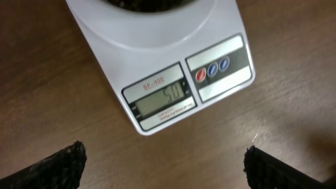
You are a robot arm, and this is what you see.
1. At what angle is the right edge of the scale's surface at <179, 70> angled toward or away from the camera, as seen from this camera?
14° away.
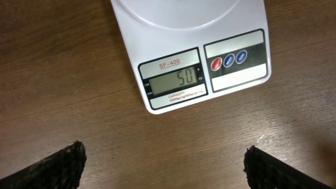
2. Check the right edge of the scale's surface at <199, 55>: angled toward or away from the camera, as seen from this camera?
Away.
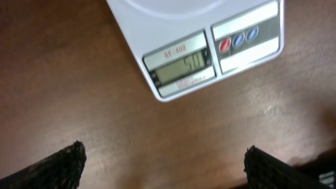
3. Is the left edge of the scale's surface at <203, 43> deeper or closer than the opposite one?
Closer.
